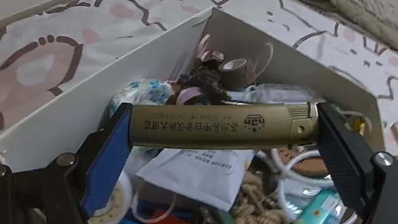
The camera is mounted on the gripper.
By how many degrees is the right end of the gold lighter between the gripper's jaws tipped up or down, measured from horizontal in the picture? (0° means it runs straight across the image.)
up by 1 degree

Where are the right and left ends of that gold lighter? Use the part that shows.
(318, 123) and (129, 125)

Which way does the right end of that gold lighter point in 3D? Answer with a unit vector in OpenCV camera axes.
[0.99, 0.00, -0.12]

